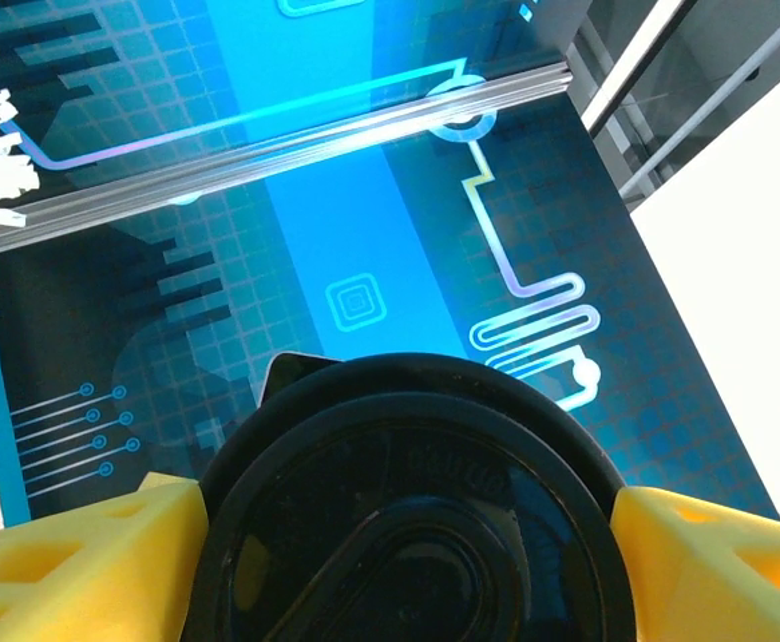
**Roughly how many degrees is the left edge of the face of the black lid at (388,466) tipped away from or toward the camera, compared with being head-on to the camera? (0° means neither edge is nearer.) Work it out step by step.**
Normal (right, down, forward): [-0.02, -0.19, -0.98]
Result: away by 1 degree

